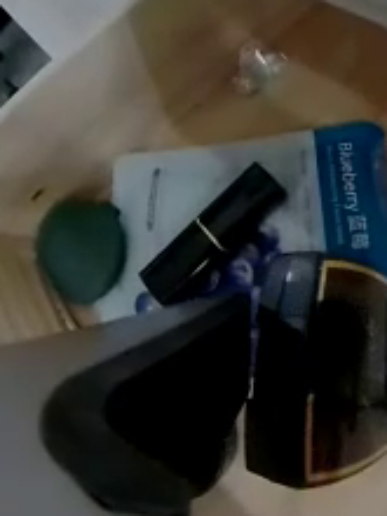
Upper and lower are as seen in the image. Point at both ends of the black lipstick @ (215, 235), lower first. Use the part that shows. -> (154, 297) and (272, 176)
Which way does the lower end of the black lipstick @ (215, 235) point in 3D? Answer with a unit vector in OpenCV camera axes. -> x=-0.69, y=0.70, z=0.18
